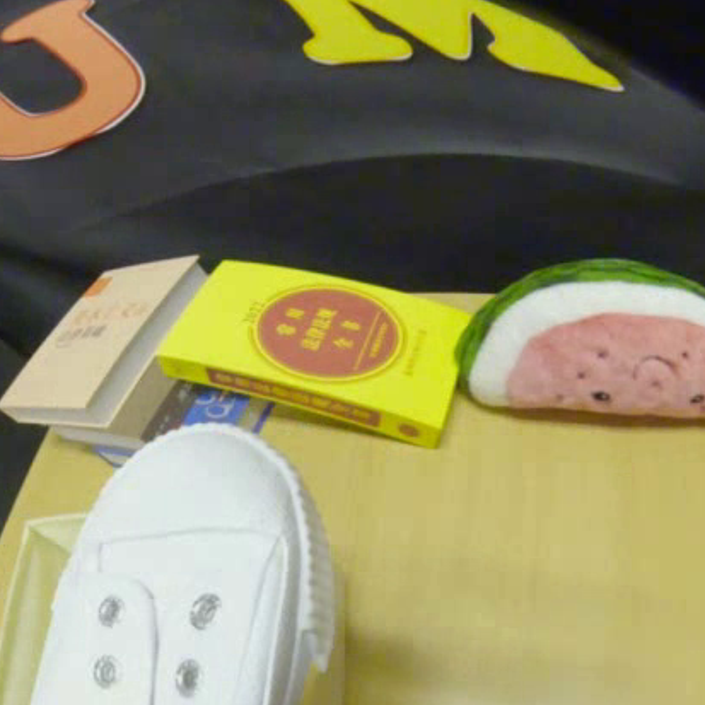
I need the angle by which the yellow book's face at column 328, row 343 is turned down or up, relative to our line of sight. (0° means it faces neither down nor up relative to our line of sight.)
40° up
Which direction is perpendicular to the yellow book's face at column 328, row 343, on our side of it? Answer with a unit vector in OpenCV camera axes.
x=0.05, y=-0.64, z=-0.77
